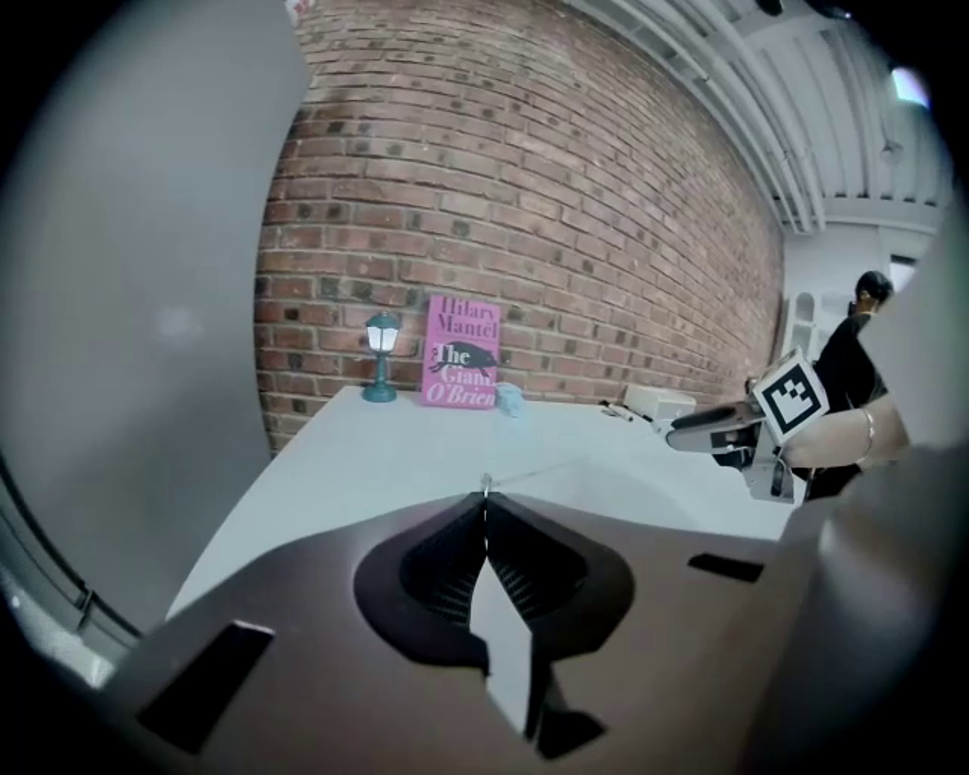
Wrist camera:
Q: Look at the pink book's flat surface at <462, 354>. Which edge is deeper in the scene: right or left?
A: Right
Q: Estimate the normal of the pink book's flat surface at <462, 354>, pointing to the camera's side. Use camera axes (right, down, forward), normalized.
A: (0.30, 0.01, -0.96)
